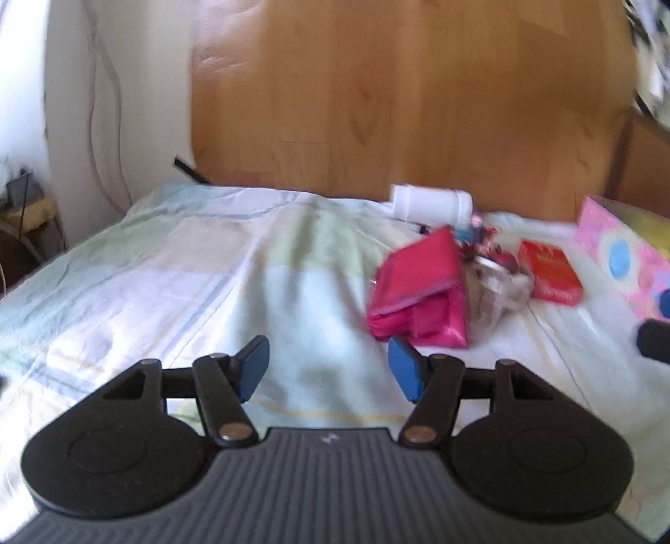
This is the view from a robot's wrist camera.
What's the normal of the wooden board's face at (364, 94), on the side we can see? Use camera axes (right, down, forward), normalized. [-0.15, 0.51, -0.85]
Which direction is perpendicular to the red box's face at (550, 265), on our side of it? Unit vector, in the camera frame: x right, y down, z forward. [0.02, -0.84, -0.55]
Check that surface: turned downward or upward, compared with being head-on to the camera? up
